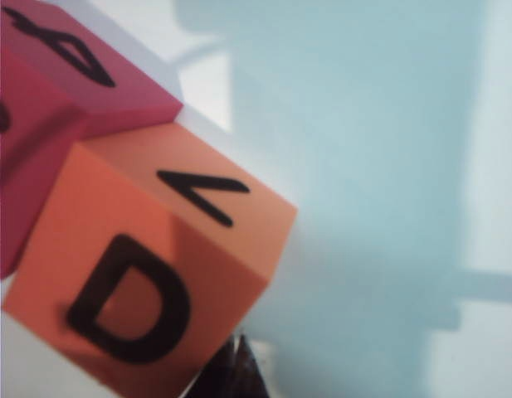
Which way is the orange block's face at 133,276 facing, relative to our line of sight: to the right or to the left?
Left.

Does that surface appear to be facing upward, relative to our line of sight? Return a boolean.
False

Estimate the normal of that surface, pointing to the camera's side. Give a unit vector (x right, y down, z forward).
(-0.21, 0.21, -0.95)

